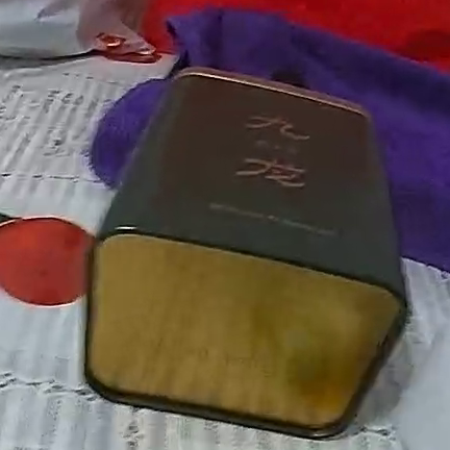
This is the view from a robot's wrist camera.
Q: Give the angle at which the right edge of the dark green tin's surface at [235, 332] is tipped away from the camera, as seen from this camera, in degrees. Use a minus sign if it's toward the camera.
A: -7
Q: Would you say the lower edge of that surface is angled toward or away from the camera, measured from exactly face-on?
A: Away
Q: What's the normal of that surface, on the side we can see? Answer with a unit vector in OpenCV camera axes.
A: [-0.10, 0.53, -0.84]
